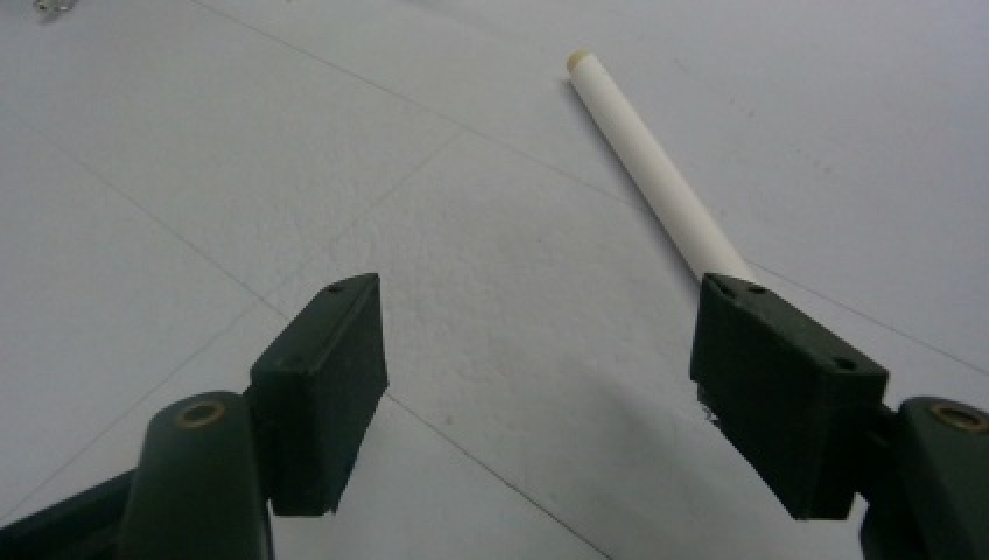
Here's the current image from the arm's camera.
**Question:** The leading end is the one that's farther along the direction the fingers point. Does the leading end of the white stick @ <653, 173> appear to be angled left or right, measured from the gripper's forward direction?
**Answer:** Left

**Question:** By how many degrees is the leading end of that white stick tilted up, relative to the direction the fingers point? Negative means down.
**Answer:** 38

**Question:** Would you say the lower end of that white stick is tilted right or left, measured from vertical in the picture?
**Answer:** Right

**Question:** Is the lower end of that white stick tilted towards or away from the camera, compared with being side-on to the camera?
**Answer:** Towards the camera

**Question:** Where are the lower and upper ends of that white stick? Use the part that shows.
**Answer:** <734, 292> and <573, 54>

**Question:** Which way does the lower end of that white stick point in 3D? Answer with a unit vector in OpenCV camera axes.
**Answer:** [0.29, 0.79, -0.54]

